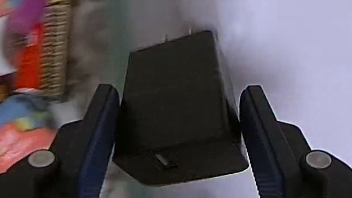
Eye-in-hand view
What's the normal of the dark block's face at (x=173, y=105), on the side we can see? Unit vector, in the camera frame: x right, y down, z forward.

(-0.30, -0.43, -0.85)

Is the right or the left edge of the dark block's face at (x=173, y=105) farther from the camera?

The left edge

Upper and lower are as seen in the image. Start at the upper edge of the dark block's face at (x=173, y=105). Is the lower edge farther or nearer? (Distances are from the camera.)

Nearer

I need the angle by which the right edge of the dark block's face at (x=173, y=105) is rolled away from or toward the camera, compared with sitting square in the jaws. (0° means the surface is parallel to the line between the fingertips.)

18° toward the camera

